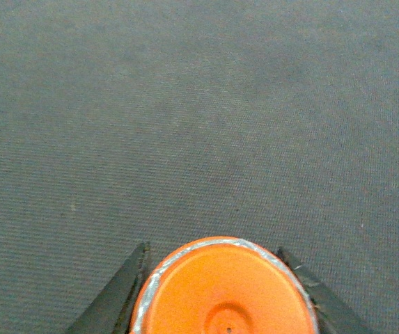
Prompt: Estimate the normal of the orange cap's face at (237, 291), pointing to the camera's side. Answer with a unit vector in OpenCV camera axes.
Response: (-0.01, -0.65, -0.76)

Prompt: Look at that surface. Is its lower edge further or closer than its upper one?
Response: Closer.

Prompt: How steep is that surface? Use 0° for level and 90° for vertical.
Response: 7 degrees.

